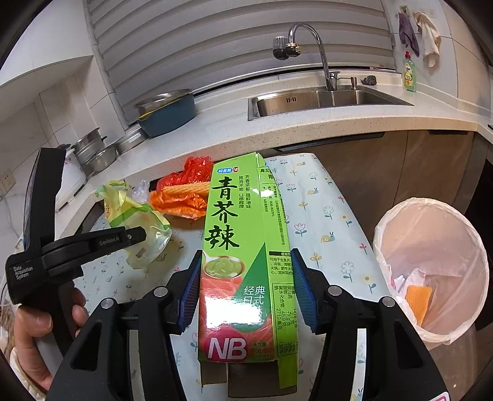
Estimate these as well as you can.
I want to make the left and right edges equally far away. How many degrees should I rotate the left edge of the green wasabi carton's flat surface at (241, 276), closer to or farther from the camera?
Turn it 3° closer to the camera.
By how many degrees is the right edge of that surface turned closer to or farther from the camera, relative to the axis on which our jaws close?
1° closer.
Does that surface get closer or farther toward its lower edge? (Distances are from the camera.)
Closer.
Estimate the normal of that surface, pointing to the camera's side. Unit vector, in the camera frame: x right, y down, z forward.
[-0.02, -0.65, -0.76]
